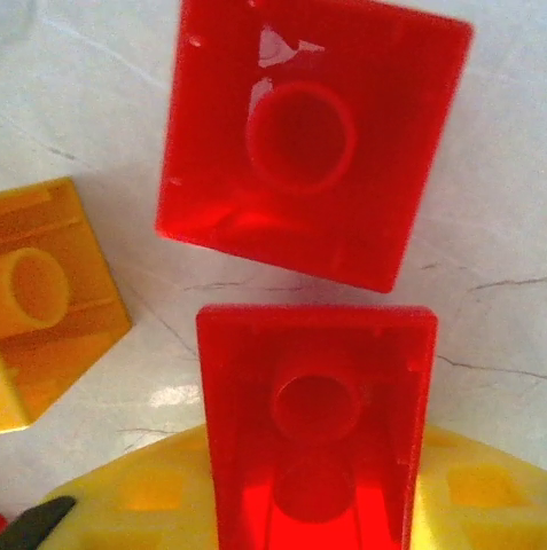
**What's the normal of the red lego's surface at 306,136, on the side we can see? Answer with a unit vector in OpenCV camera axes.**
[-0.18, 0.35, -0.92]

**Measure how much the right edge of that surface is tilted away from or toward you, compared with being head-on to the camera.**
toward by 7 deg

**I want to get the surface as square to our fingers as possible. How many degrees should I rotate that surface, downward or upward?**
turn it down by 5 deg

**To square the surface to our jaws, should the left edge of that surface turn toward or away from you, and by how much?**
turn it toward me by 6 deg

